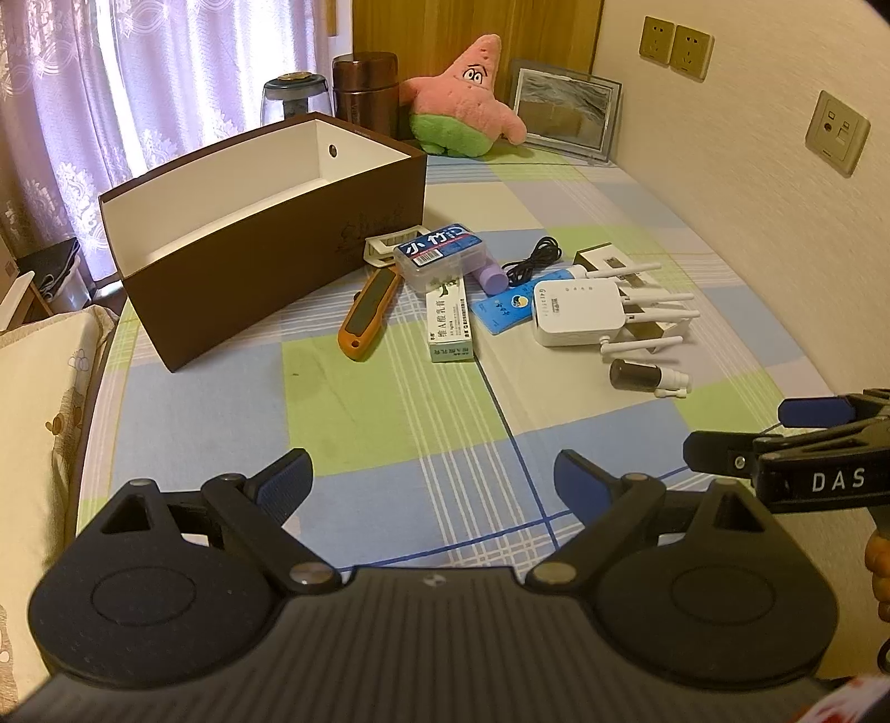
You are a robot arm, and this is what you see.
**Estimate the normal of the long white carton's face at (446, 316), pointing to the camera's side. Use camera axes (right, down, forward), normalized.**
[-0.06, -0.65, -0.76]

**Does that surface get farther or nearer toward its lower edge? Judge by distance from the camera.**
Nearer

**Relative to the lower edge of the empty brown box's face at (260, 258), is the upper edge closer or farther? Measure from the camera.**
Closer

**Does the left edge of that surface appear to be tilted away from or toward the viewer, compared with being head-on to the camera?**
Toward

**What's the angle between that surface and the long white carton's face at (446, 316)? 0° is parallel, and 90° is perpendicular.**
83 degrees

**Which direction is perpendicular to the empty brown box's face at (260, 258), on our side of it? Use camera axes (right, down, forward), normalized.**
[0.70, 0.59, -0.40]

